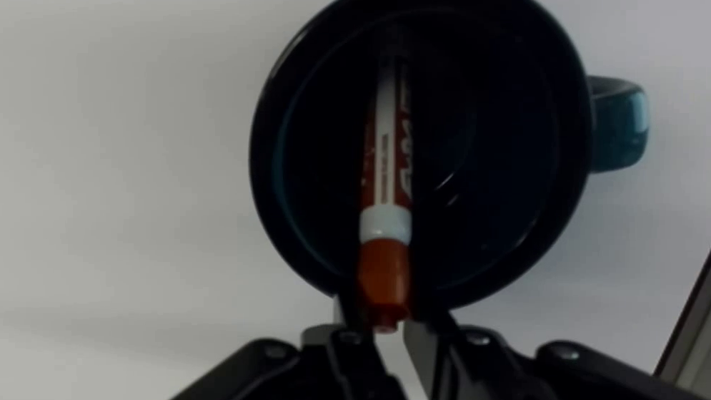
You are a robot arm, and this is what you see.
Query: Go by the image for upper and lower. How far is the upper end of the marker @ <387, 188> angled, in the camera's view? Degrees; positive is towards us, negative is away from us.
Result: -28
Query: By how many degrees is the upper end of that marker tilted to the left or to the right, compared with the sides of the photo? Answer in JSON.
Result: {"direction": "right", "degrees": 2}
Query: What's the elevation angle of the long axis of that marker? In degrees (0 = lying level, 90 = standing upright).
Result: 42 deg.
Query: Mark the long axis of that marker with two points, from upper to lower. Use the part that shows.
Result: <394, 33> and <381, 332>
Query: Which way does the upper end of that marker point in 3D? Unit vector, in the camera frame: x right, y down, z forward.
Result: [0.05, -0.91, 0.42]
